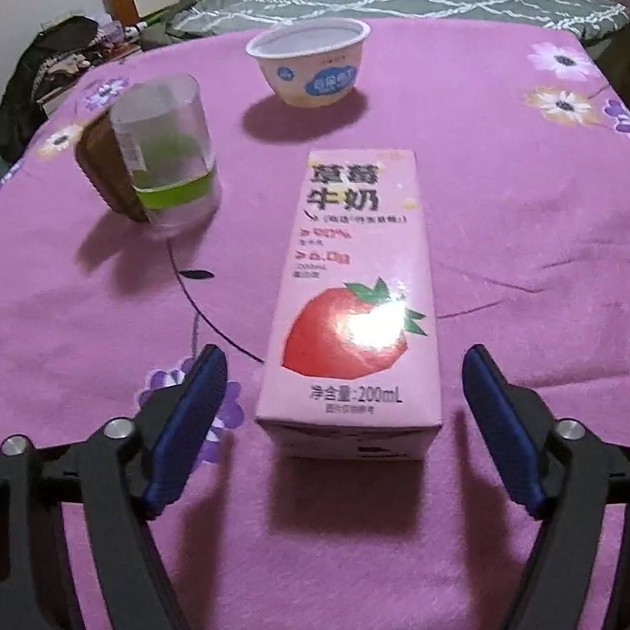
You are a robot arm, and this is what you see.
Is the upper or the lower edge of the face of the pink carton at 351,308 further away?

The upper edge.

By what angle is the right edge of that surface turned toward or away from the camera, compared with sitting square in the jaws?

Toward the camera by 3 deg.

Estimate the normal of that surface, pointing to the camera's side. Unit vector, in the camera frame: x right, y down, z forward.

[-0.11, -0.55, -0.83]

